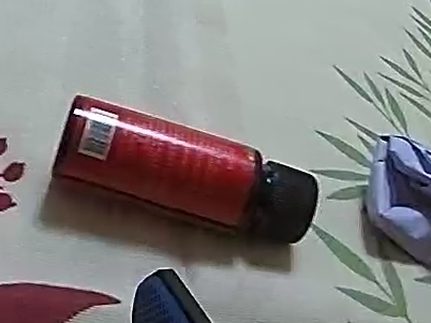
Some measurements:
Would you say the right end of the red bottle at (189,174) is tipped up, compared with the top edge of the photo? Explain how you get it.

Ends: right (314,219); left (63,130)
Result: Nope.

